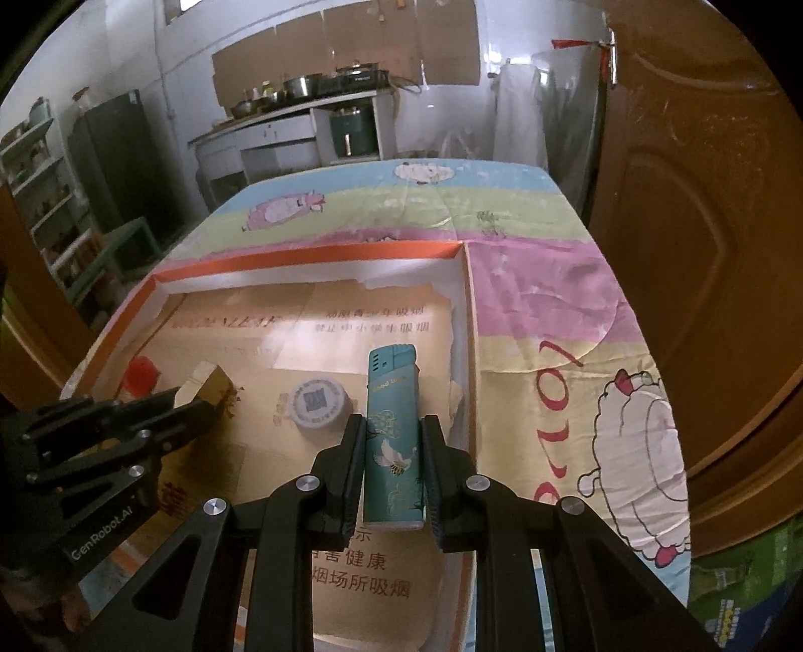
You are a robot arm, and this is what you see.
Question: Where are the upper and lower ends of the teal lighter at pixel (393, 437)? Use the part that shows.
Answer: (390, 344) and (395, 530)

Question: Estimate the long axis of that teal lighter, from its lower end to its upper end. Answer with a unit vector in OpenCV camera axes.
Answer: (-0.04, -0.73, 0.69)

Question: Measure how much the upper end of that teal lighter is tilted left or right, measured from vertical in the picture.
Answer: left by 2°

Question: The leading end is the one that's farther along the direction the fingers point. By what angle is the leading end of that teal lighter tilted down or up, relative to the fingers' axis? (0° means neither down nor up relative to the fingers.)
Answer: up by 35°

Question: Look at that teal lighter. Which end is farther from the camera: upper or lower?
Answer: upper

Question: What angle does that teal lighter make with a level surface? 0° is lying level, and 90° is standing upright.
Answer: 1°

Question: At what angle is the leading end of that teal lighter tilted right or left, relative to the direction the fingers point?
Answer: left by 2°

